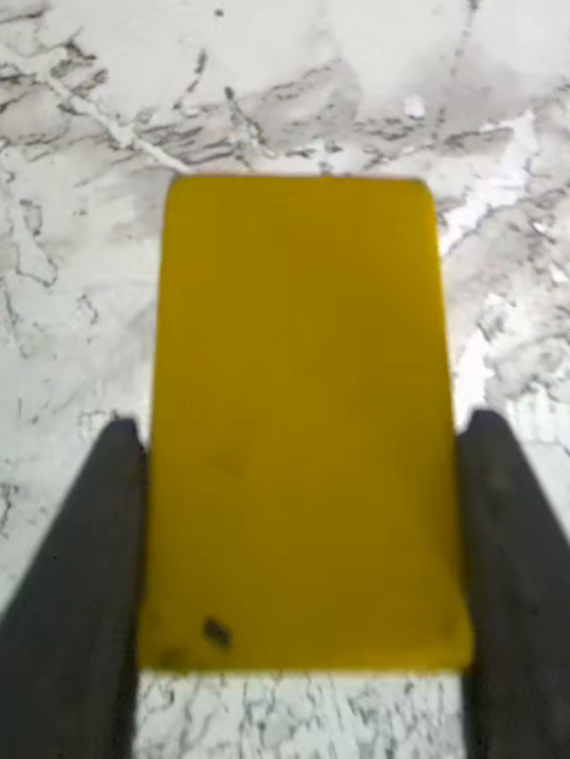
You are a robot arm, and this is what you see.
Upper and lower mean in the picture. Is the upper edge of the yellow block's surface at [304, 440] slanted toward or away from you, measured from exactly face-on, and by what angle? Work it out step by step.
Normal (right, down, forward): x=-0.01, y=-0.23, z=-0.97
Result: 10° away
